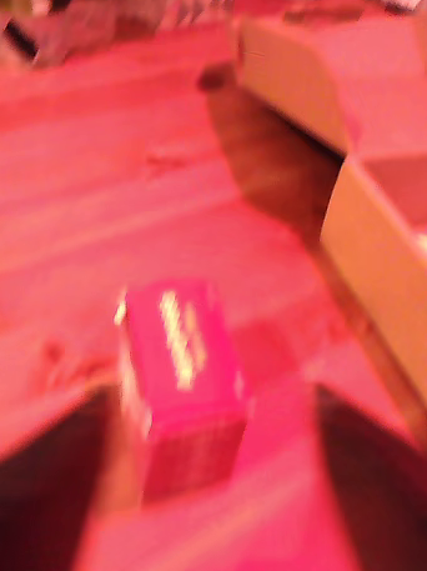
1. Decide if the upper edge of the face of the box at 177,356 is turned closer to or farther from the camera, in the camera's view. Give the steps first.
Normal (right, down, forward): x=0.14, y=-0.66, z=-0.74
Result: farther from the camera
